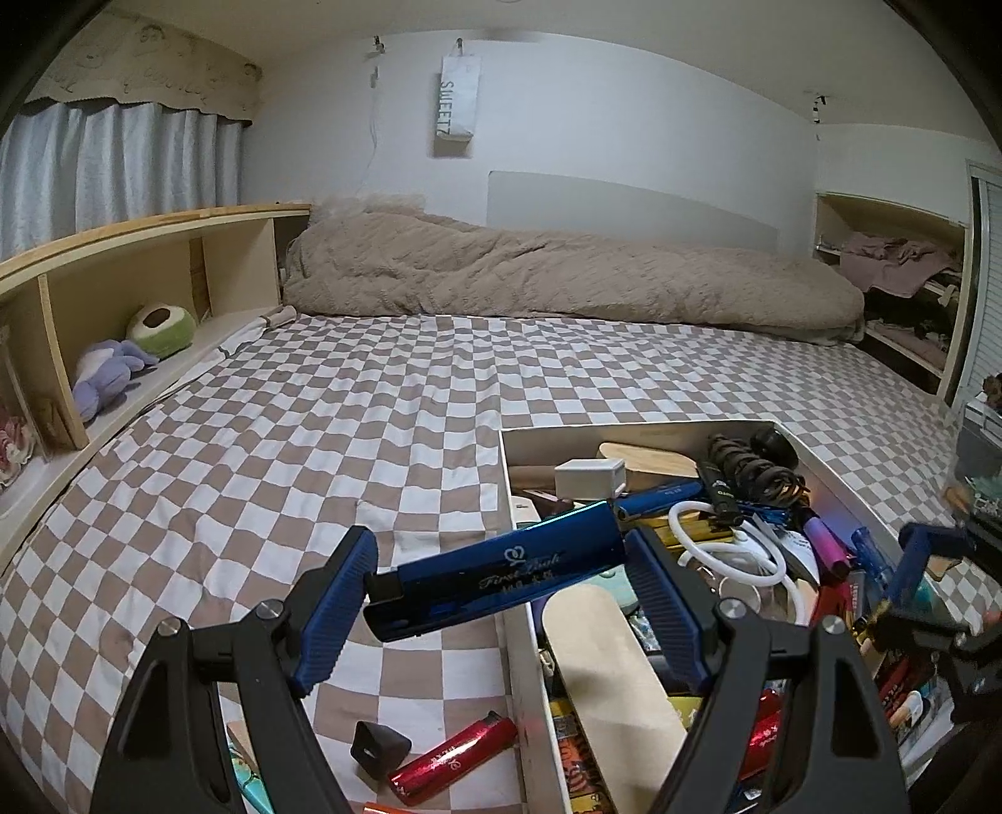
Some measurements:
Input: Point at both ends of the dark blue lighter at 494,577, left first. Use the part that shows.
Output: 364,615 and 621,527
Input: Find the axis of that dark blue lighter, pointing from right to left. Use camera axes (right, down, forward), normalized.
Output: (-0.94, 0.30, -0.16)
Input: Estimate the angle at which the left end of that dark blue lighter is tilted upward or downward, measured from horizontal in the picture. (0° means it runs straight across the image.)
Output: 19° downward
